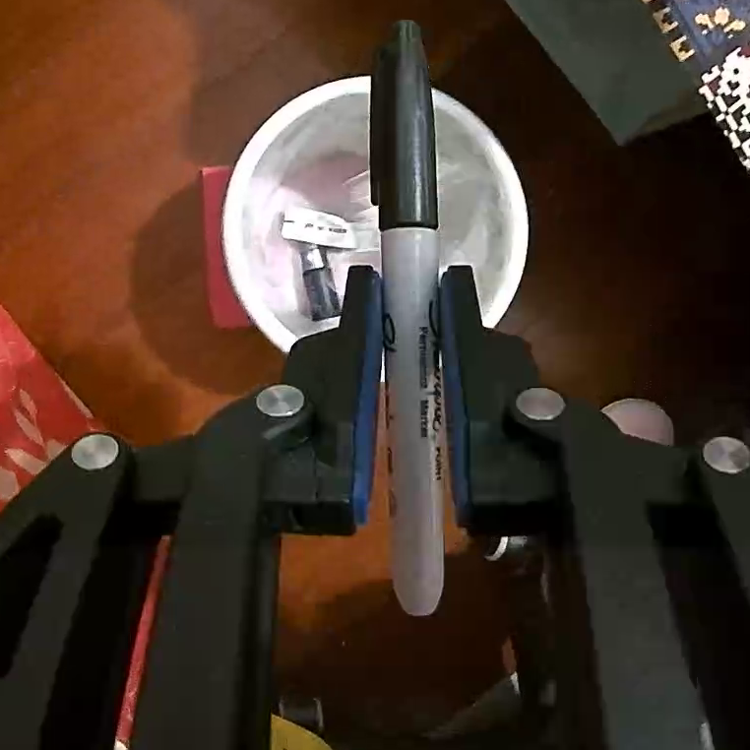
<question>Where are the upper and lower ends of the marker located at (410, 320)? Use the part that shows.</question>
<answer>(402, 21) and (419, 614)</answer>
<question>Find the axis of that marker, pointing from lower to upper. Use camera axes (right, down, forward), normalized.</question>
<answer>[-0.02, -1.00, -0.05]</answer>
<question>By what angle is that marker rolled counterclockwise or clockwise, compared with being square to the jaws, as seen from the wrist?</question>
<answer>2 degrees counterclockwise</answer>
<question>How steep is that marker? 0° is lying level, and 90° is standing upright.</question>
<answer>7 degrees</answer>
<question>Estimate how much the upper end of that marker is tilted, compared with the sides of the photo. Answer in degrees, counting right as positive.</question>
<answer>-2</answer>
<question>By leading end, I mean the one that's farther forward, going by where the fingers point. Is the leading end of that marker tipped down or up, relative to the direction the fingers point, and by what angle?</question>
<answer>55 degrees up</answer>
